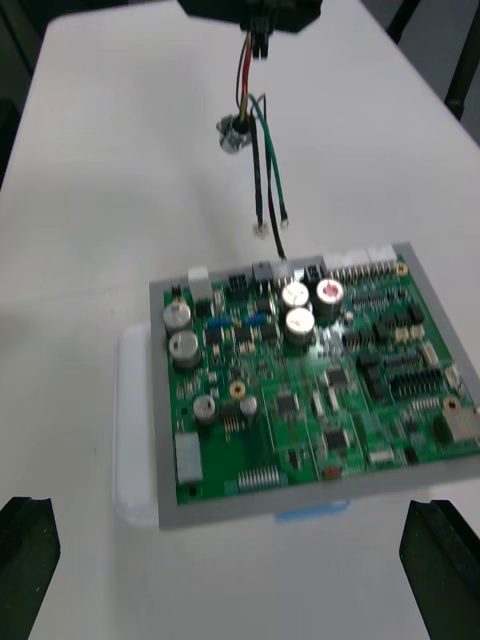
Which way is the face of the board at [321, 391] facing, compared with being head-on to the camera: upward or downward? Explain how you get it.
Normal (right, down, forward): [-0.07, -0.52, -0.85]
Result: Upward.

